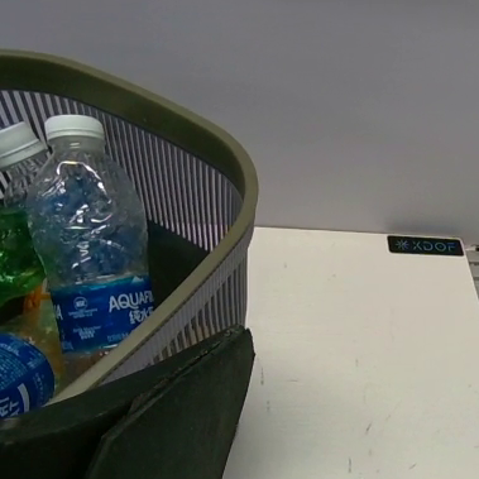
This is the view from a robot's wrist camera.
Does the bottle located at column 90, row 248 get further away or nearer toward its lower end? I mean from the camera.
Nearer.
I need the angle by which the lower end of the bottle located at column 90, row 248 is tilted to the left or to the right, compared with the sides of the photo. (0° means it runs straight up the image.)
Right by 7 deg.
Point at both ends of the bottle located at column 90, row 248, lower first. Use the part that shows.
column 105, row 374 and column 74, row 115
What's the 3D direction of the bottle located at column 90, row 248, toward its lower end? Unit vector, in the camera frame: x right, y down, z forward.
[0.11, 0.98, -0.15]
